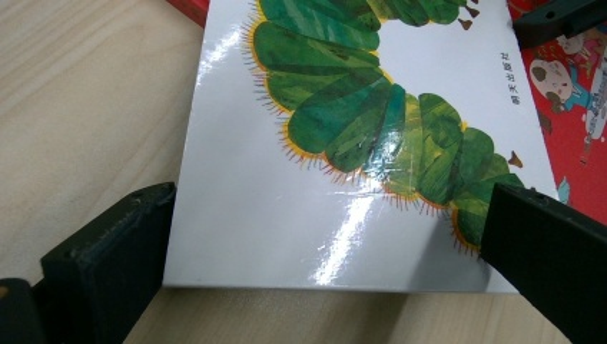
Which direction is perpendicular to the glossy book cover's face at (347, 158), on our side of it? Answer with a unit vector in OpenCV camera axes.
[0.21, -0.32, -0.92]

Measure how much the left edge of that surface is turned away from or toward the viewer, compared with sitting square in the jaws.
toward the viewer by 12°

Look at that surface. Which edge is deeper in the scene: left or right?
the right edge

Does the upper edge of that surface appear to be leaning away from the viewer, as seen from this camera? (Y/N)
Y

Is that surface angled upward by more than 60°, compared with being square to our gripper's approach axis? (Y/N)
N

